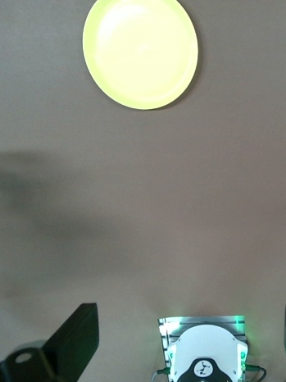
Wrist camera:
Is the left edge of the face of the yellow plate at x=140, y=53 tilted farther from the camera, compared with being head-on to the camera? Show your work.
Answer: Normal (right, down, forward): x=-0.22, y=0.35, z=-0.91
Result: yes
